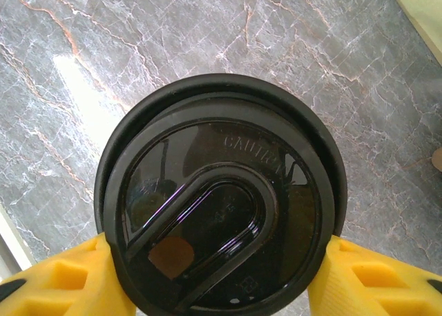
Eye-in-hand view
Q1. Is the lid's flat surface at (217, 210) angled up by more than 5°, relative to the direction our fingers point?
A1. Yes.

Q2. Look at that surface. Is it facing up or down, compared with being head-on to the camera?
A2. Down.

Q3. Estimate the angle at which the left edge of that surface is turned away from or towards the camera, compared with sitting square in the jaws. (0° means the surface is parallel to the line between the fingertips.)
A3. 0°.

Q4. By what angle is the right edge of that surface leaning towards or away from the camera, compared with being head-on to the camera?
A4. Towards the camera by 2°.

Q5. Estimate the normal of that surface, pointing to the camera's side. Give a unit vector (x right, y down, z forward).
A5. (-0.02, 0.16, -0.99)

